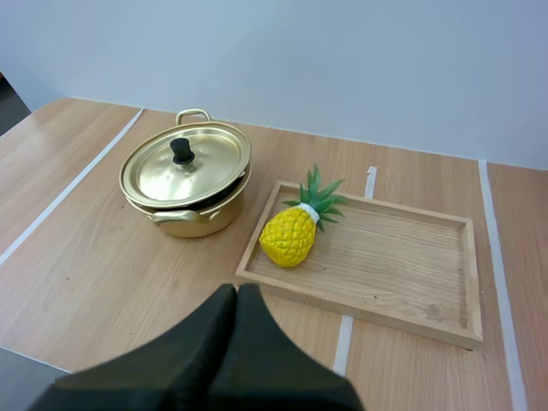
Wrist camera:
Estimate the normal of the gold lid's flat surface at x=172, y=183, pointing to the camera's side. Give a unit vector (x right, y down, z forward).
(-0.12, -0.68, -0.72)

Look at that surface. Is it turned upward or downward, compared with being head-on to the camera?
Up

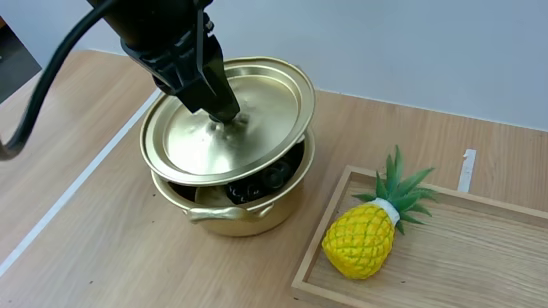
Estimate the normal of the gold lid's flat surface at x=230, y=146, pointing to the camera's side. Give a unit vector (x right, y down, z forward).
(-0.21, -0.68, -0.70)

